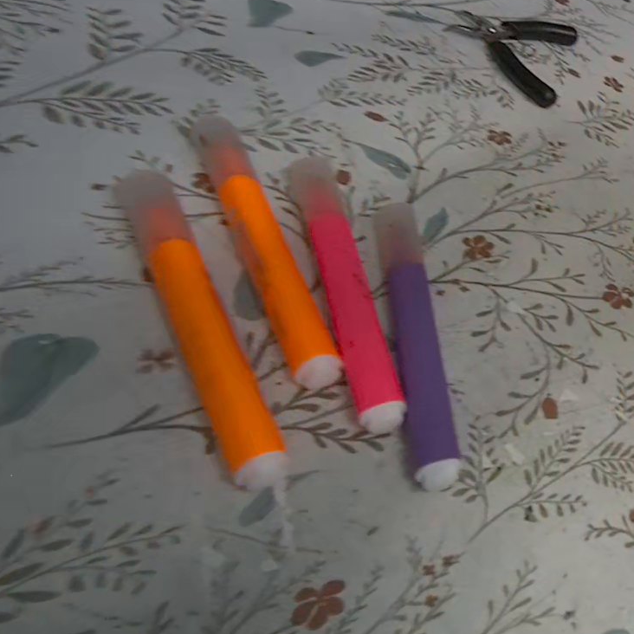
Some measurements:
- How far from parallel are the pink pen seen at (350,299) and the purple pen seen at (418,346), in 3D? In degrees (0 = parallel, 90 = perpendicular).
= 8°
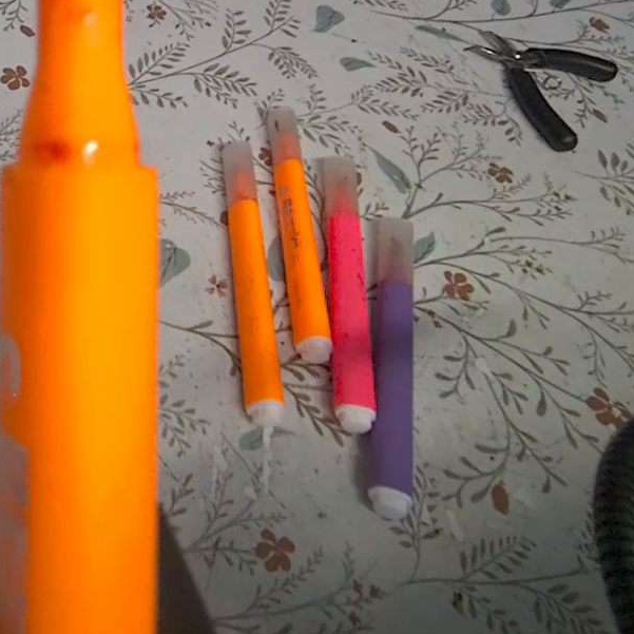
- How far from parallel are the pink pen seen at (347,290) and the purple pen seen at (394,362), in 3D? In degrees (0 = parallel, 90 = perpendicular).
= 7°
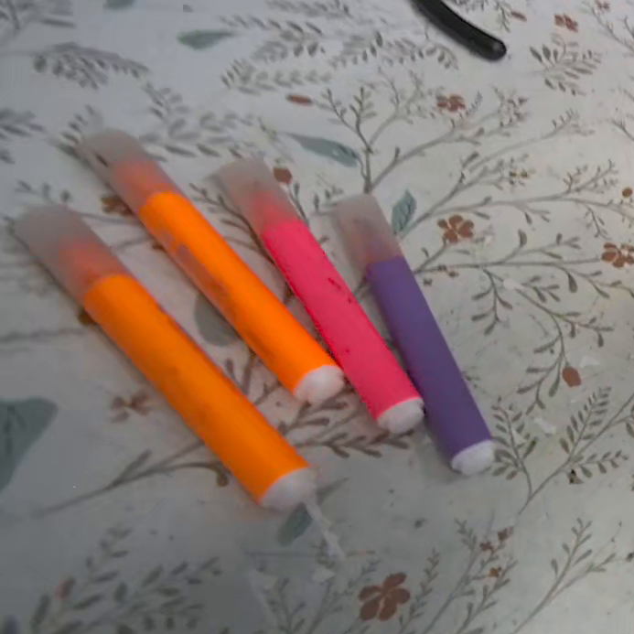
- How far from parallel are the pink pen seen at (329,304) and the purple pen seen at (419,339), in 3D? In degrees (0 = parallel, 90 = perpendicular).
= 8°
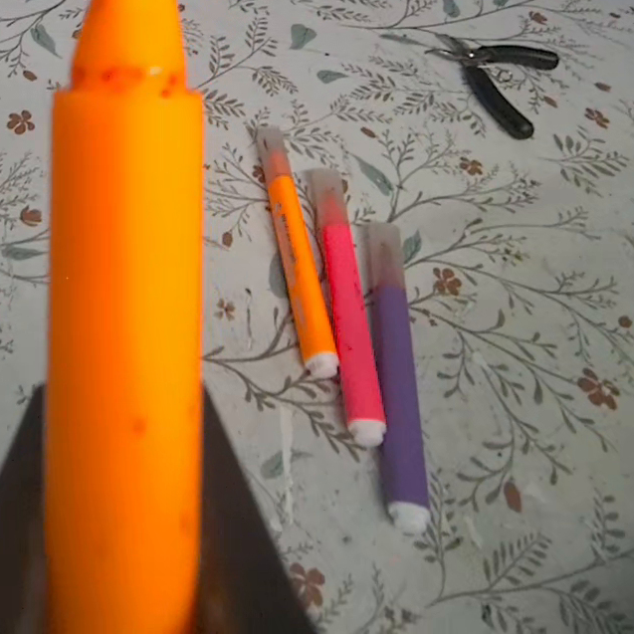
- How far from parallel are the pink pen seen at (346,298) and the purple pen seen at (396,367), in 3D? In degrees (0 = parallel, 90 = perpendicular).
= 7°
